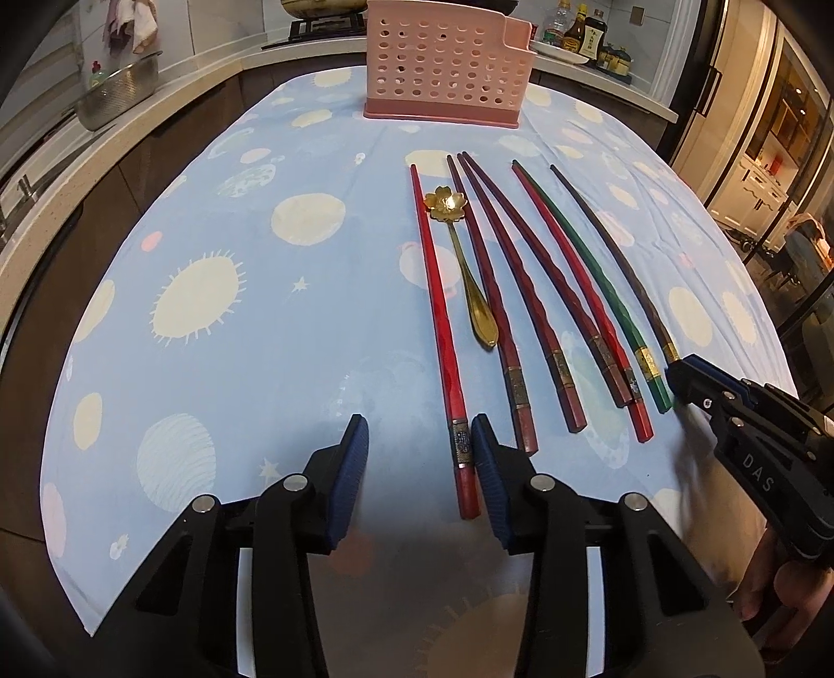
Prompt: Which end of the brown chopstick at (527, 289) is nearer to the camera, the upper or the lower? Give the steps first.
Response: Ends: upper (458, 154); lower (579, 431)
Axis, lower to upper (right, down, forward): x=-0.15, y=-0.85, z=0.51
Result: lower

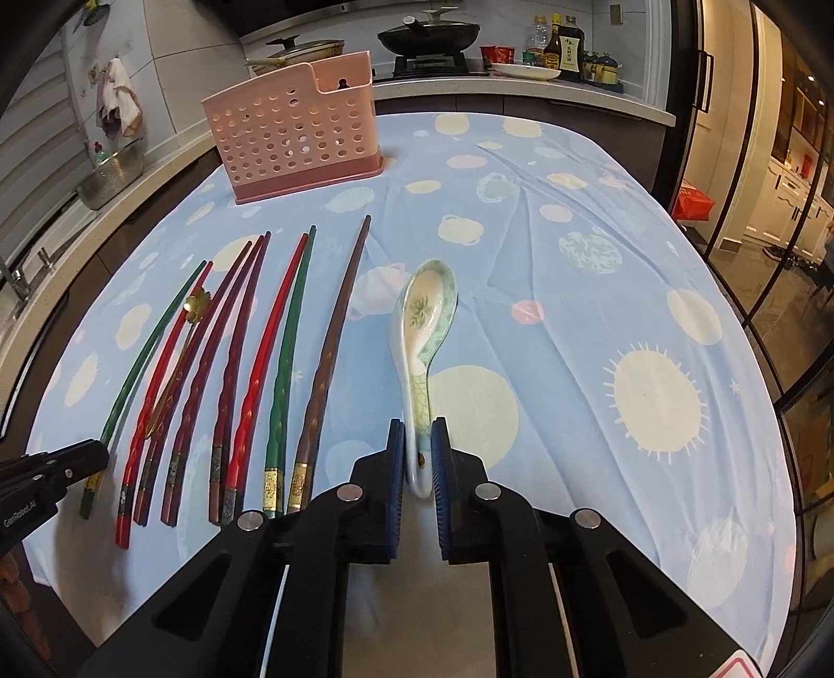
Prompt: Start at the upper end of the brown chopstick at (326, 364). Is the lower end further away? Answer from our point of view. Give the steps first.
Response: Ends: lower (297, 514); upper (369, 215)
Axis, upper to lower (right, down, forward): x=-0.04, y=0.77, z=-0.64
Result: no

